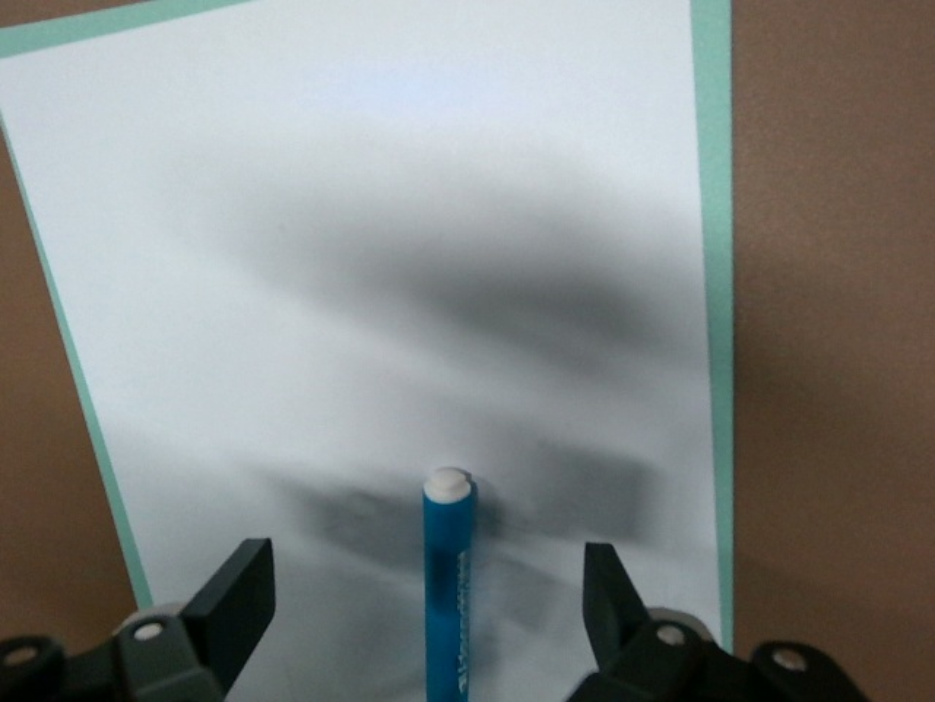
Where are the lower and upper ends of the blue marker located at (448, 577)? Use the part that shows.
(444, 701) and (451, 468)

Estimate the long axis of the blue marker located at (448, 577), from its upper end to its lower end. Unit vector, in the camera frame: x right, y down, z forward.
[-0.04, 0.97, 0.25]

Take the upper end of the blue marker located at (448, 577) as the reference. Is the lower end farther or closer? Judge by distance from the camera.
farther

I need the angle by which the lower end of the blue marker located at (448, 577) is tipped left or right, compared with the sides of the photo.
2° left

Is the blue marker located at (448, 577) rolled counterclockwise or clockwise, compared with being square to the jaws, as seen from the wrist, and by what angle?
3° clockwise

